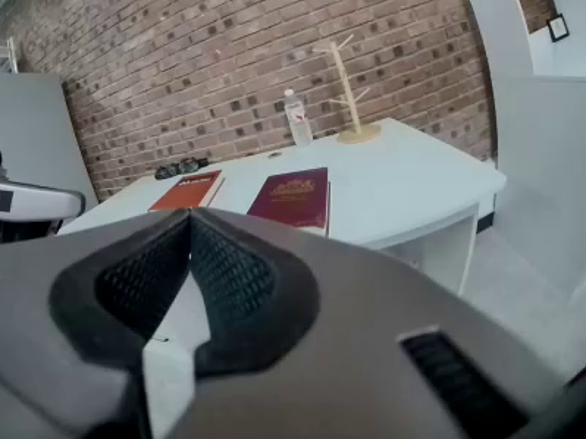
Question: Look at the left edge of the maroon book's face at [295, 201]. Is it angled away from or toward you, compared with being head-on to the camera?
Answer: away

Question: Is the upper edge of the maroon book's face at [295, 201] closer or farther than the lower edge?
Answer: farther

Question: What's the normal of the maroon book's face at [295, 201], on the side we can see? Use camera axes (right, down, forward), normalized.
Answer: x=-0.20, y=-0.81, z=-0.56

